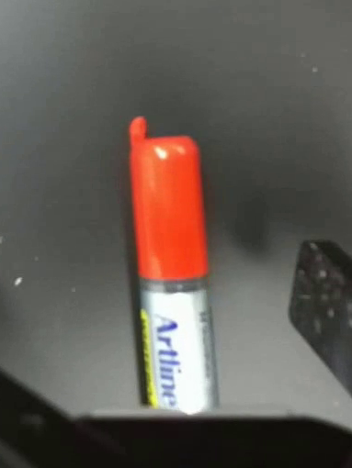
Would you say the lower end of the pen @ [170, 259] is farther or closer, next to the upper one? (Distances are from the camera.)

farther

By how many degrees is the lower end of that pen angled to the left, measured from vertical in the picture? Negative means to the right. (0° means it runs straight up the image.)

-4

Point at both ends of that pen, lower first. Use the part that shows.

[182, 412] and [160, 114]

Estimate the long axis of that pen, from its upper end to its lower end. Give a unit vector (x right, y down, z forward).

[0.06, 0.99, 0.13]

